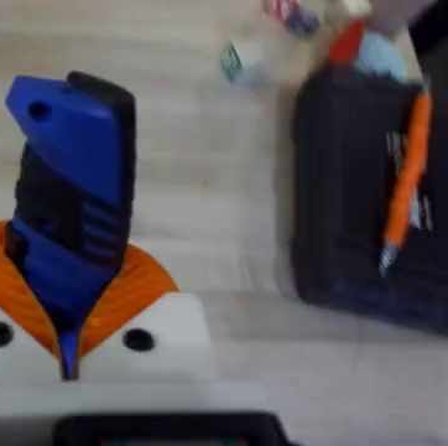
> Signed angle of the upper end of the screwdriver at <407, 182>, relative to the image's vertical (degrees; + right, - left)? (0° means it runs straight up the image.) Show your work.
Ends: upper <430, 82>; lower <385, 276>
Result: 13
